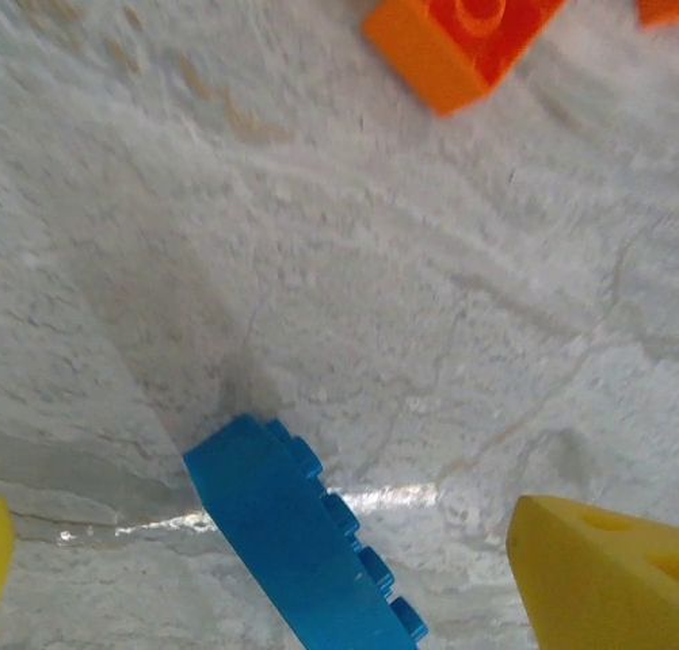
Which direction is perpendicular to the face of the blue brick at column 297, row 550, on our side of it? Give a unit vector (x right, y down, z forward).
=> x=0.26, y=0.01, z=-0.97
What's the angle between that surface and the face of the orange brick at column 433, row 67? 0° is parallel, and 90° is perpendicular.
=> 86 degrees
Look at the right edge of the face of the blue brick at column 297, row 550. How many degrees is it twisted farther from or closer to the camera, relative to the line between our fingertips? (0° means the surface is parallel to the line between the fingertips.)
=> 6 degrees farther
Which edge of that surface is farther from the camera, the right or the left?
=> Right
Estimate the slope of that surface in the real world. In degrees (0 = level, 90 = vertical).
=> 10 degrees
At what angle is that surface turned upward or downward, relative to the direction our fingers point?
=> 25 degrees up
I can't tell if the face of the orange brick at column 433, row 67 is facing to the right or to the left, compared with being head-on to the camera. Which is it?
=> Left
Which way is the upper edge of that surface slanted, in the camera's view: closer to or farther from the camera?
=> Closer
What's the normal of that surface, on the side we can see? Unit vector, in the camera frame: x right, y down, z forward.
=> x=-0.62, y=0.75, z=-0.23
